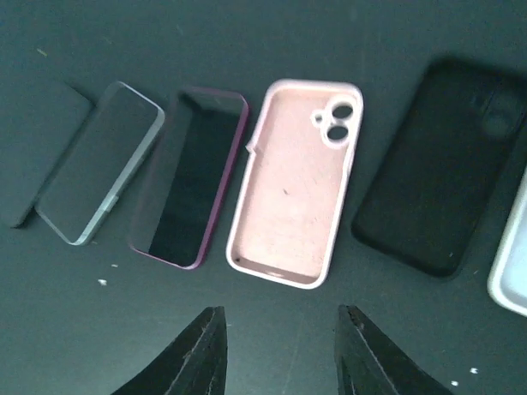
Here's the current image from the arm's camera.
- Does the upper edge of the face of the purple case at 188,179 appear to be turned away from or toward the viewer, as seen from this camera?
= Away
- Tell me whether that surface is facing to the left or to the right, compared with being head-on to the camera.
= Left
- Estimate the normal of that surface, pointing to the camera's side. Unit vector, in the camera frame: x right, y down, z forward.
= (-0.30, -0.20, -0.93)
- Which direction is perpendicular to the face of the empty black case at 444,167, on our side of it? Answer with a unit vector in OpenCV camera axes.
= (-0.28, -0.22, -0.94)
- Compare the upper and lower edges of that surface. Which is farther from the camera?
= Upper
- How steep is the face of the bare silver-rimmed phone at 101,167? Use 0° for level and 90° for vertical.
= 0°
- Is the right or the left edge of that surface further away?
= Left
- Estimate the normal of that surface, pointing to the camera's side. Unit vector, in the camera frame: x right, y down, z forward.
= (-0.31, -0.21, -0.93)
